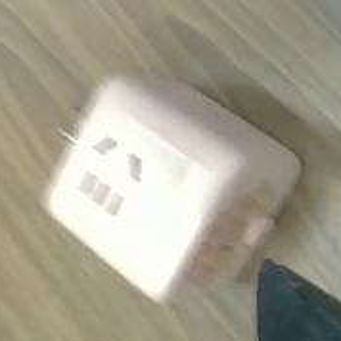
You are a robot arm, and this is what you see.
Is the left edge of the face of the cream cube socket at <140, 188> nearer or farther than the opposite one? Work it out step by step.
Normal (right, down, forward): (-0.48, 0.00, -0.87)
Result: farther
